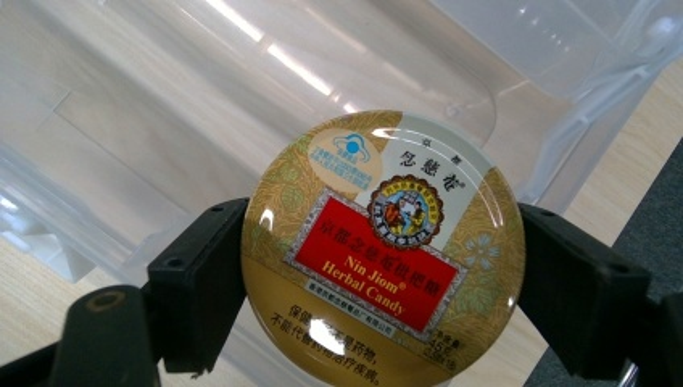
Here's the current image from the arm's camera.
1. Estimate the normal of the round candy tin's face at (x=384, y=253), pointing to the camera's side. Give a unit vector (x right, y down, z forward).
x=-0.02, y=0.00, z=-1.00
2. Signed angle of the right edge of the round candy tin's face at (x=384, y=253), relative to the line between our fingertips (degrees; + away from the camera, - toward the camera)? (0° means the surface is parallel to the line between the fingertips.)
-2
